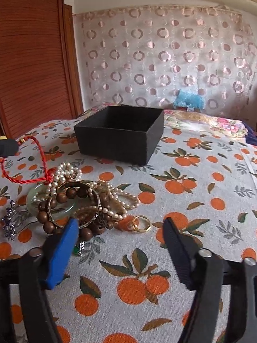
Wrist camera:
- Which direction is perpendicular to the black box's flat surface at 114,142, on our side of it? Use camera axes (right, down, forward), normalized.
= [-0.38, 0.59, -0.71]
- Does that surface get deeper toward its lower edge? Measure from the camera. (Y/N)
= Y
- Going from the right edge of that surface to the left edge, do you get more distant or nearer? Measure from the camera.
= More distant.
